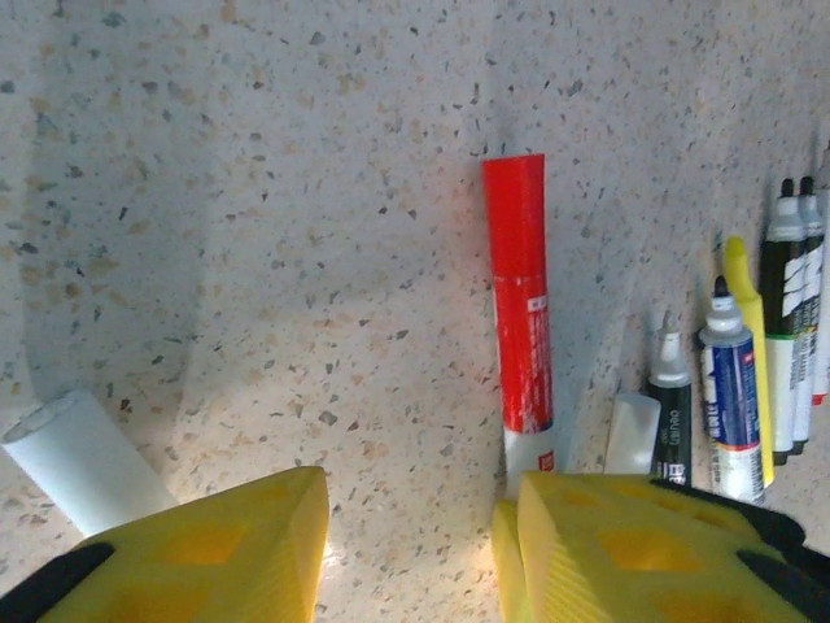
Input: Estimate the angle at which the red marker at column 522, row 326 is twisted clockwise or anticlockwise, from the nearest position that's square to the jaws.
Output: 7° anticlockwise
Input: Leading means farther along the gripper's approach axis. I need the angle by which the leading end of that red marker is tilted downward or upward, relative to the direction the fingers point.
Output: 75° up
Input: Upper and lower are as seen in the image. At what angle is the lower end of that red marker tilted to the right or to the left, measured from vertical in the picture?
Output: 4° right
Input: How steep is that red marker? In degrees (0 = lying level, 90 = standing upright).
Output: 2°
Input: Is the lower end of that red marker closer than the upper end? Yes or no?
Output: no
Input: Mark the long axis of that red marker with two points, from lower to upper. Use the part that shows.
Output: column 535, row 498 and column 509, row 158
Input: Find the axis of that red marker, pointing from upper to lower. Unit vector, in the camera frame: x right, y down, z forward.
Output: x=0.12, y=0.97, z=0.21
